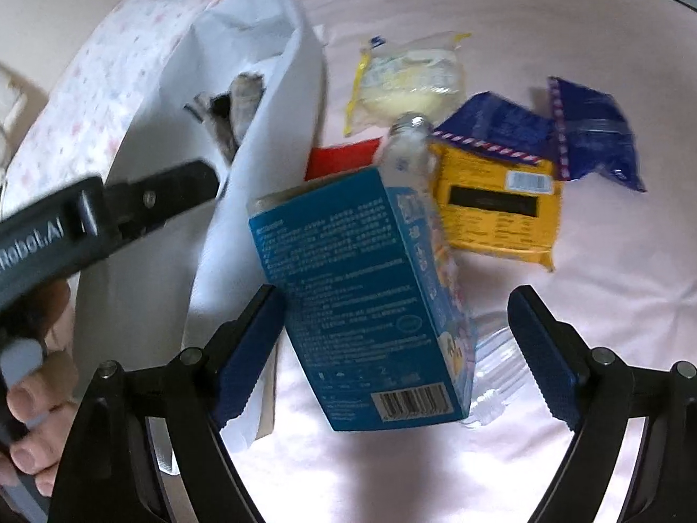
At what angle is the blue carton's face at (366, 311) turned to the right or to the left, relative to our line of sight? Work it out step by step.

Normal (right, down, forward): (-0.41, 0.22, -0.89)
Result: left by 22°

